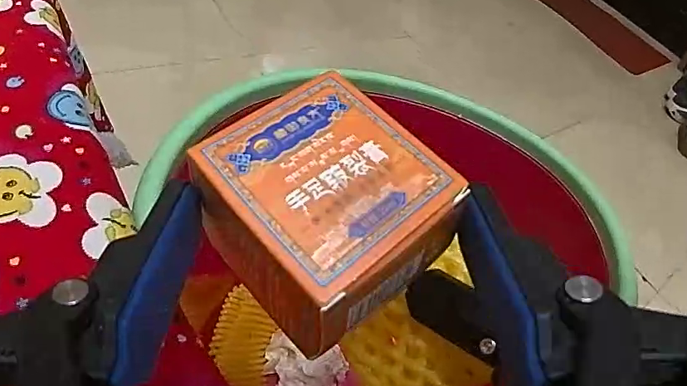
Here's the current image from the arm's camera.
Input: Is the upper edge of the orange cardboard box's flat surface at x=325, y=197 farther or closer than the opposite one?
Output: farther
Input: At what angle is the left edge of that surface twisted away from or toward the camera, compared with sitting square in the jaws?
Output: 3° toward the camera
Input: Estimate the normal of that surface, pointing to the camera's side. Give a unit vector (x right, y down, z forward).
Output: x=0.08, y=-0.51, z=-0.86
